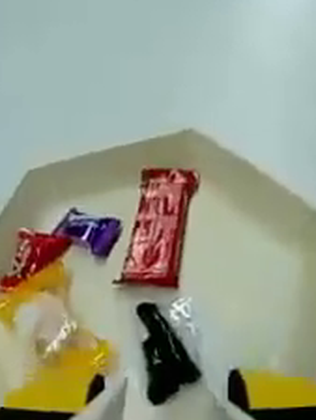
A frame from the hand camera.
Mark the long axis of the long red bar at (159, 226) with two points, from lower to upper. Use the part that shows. (148, 288) and (170, 164)
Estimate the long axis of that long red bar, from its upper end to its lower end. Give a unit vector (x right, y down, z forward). x=-0.15, y=0.81, z=-0.57
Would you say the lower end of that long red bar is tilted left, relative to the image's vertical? Yep
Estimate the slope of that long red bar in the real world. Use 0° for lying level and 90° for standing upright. 0 degrees
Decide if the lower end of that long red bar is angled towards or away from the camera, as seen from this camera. Towards
